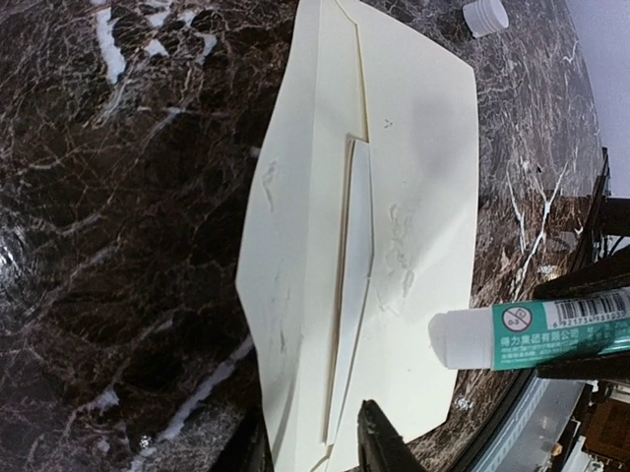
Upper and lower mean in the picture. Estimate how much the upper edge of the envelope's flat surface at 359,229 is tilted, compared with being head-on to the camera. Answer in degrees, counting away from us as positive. -4
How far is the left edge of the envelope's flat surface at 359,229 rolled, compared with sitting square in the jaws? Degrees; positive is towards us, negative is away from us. 33
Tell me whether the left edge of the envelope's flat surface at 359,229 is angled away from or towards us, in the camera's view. towards us
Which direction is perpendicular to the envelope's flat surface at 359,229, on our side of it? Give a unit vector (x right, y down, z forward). [0.55, 0.07, -0.83]
